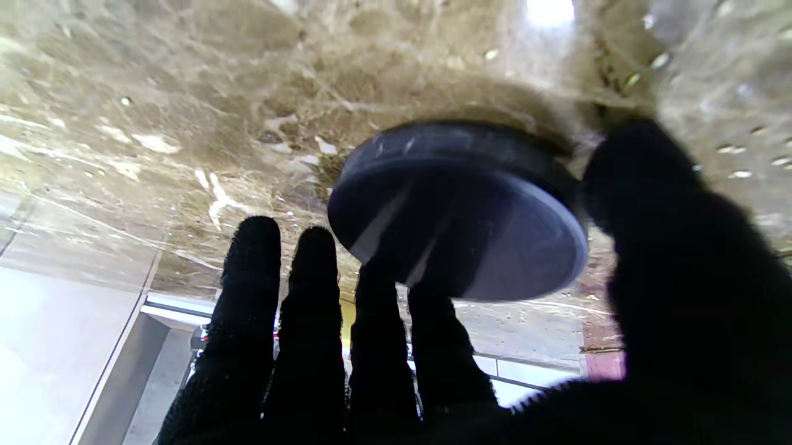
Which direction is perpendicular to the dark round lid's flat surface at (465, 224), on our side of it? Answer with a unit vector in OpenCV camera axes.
x=-0.22, y=0.75, z=-0.62
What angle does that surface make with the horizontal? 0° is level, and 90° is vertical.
13 degrees
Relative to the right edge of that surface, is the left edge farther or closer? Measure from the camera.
farther
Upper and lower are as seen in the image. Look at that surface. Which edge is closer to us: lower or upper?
the upper edge
